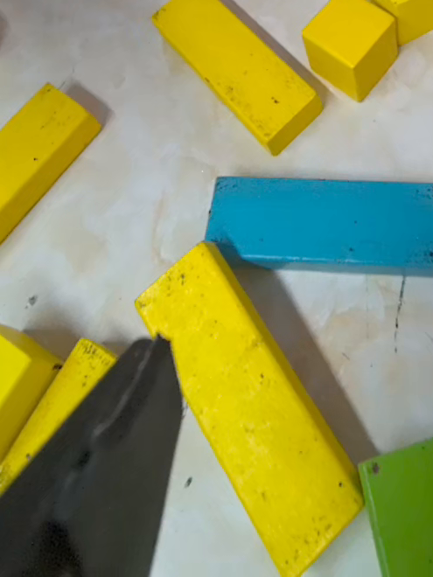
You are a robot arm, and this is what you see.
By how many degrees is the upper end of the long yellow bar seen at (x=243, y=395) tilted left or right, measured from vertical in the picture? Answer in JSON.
{"direction": "left", "degrees": 28}

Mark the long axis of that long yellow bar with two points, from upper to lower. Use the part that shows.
(x=172, y=263) and (x=326, y=549)

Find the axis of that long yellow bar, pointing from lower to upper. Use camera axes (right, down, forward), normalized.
x=-0.54, y=-0.81, z=0.23

